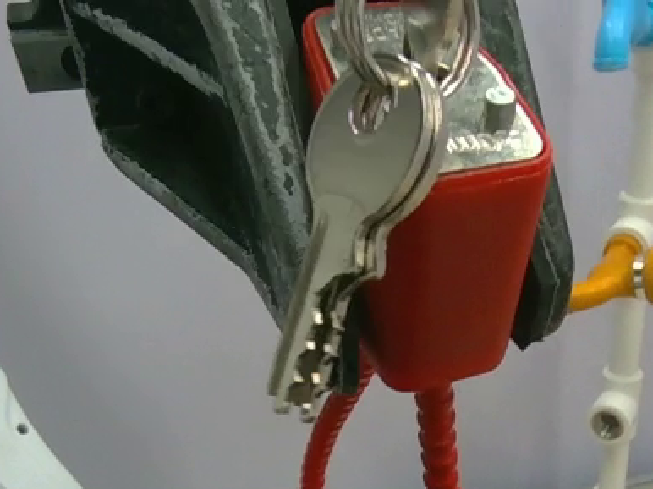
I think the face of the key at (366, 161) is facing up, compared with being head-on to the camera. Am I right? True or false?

true

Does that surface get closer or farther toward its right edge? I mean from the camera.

closer

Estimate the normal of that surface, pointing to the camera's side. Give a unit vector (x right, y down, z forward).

(-0.75, -0.12, -0.64)

